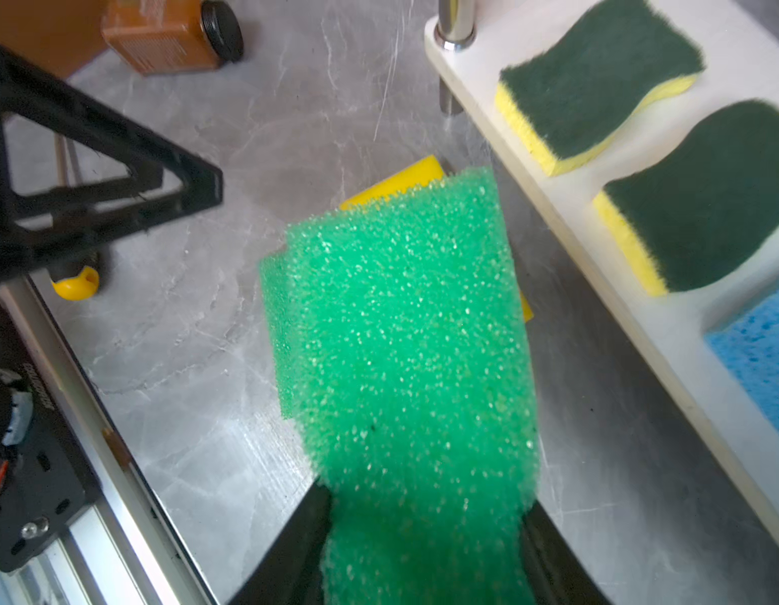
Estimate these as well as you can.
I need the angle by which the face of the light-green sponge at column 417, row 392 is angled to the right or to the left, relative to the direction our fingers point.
11 degrees left
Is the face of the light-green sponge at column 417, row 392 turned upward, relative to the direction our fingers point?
yes
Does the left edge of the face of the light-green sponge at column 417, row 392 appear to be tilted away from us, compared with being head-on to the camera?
yes
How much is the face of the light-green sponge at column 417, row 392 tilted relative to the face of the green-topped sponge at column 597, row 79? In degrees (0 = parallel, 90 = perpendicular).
3 degrees
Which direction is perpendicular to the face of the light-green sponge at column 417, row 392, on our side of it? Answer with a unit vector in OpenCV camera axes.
(-0.23, -0.22, -0.95)
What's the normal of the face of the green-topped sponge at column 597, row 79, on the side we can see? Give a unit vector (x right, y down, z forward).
(-0.18, -0.25, -0.95)
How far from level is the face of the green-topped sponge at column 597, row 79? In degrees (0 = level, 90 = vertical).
2 degrees
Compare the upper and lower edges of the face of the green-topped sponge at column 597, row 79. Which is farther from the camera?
upper
